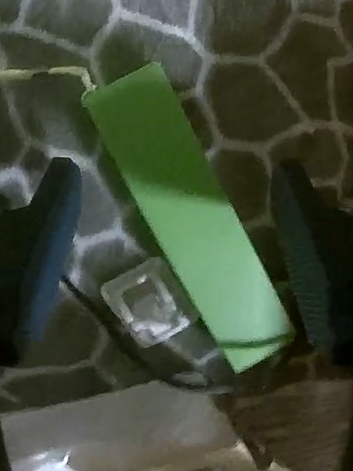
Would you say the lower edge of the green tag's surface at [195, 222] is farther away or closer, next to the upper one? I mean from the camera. Farther away.
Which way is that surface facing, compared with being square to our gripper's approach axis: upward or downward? Up.
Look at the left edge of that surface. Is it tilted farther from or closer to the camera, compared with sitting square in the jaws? Closer.
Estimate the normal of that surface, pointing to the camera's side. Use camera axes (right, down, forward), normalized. [0.16, 0.27, -0.95]
